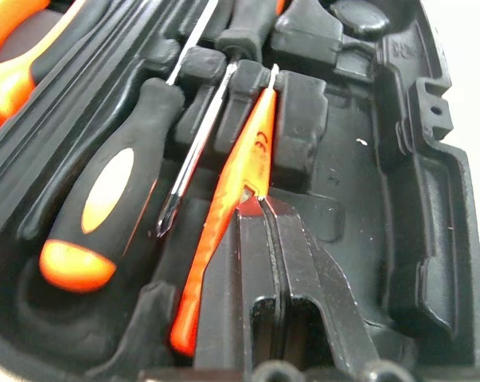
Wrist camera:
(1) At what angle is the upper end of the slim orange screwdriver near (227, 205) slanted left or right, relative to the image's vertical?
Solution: 23 degrees right.
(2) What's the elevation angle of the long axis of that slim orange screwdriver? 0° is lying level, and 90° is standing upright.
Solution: 4 degrees.
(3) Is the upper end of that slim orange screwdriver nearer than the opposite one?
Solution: No.
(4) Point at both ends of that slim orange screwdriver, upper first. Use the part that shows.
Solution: (286, 69) and (166, 346)
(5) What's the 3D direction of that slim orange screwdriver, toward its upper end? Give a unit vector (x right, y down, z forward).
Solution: x=0.32, y=-0.76, z=0.57
